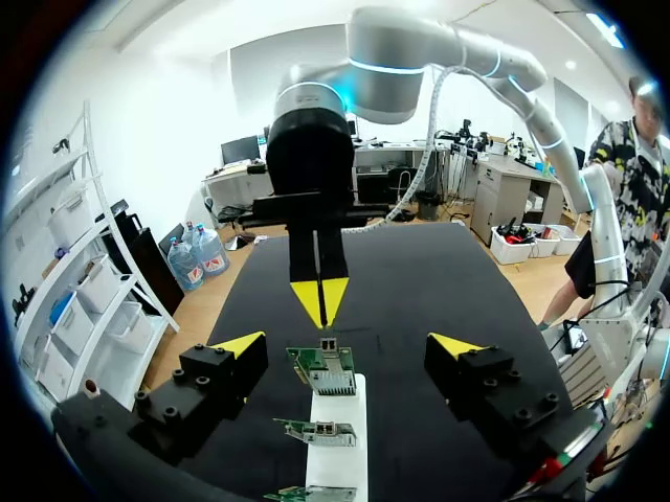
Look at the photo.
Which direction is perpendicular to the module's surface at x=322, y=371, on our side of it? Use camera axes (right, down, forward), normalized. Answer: (-0.05, 0.51, -0.86)
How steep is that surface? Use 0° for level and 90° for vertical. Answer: 87°
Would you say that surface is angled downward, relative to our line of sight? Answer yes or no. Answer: yes
